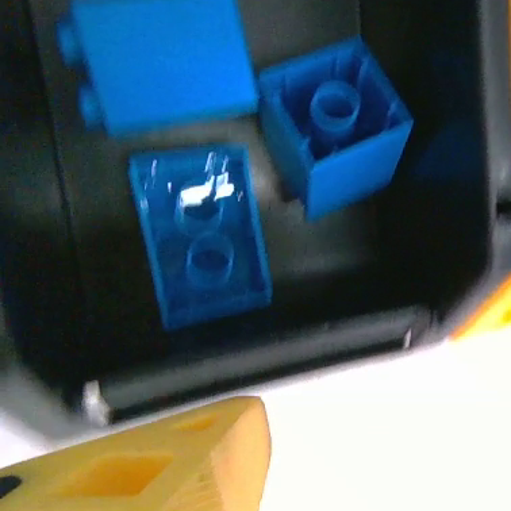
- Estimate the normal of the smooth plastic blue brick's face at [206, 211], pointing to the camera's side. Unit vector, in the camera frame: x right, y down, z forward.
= x=0.17, y=0.19, z=-0.97
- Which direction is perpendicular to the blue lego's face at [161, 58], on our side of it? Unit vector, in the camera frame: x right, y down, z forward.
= x=0.18, y=0.17, z=-0.97
